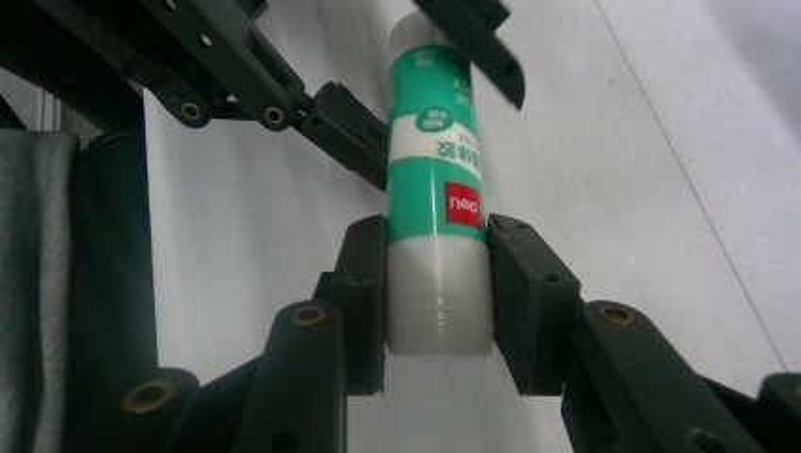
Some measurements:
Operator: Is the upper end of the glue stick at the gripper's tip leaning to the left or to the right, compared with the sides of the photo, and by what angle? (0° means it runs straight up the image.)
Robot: 2° left
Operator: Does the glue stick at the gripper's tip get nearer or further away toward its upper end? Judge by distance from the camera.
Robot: further away
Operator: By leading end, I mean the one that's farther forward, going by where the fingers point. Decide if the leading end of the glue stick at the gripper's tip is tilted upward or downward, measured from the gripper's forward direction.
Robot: up
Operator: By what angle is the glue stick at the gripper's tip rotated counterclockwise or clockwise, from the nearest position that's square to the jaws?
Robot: 0°
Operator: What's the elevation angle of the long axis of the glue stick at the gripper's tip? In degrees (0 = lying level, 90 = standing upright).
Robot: 2°
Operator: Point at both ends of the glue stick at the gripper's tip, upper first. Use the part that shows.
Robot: (x=431, y=12) and (x=441, y=354)
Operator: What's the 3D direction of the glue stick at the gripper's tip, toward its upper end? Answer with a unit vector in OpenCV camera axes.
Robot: x=0.00, y=-0.96, z=0.29
